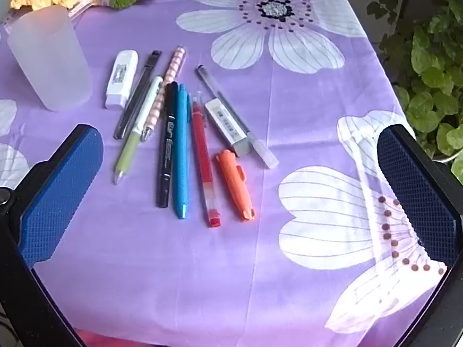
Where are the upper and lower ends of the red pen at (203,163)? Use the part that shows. (194,98) and (214,227)
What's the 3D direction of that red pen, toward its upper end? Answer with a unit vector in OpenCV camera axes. [-0.18, -0.88, 0.44]
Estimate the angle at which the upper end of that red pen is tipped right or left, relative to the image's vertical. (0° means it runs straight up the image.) Left by 9 deg.
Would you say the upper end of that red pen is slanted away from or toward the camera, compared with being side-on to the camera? Away.
